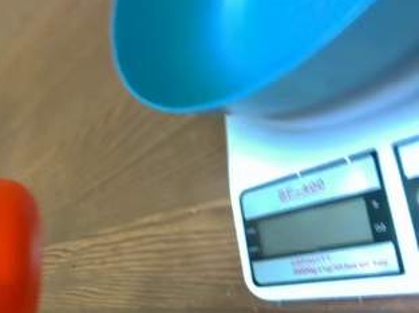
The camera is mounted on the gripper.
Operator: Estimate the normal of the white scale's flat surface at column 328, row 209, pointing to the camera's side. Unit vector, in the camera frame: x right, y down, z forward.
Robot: x=-0.65, y=-0.13, z=-0.75
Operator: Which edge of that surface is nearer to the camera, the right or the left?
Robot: right
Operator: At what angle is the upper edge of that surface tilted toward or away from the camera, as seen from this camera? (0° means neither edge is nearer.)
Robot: away by 4°
